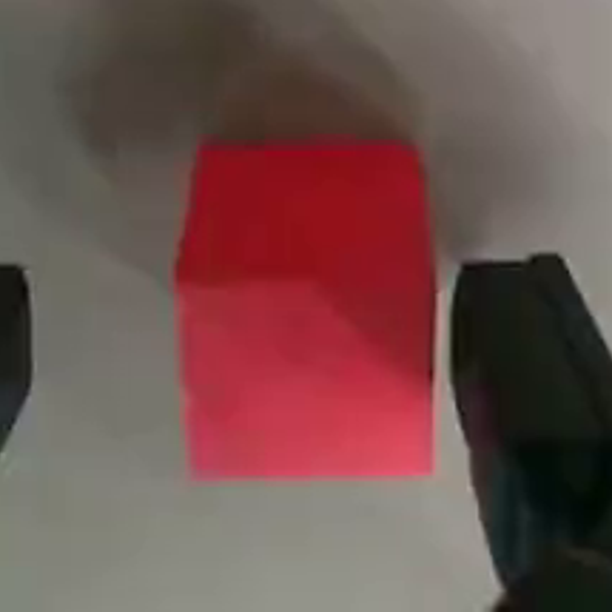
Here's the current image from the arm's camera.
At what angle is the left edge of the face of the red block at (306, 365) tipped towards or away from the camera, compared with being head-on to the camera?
0°
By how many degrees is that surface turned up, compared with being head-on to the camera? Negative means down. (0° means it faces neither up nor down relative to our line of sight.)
-40
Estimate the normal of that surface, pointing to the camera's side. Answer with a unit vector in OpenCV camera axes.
(0.01, 0.60, -0.80)
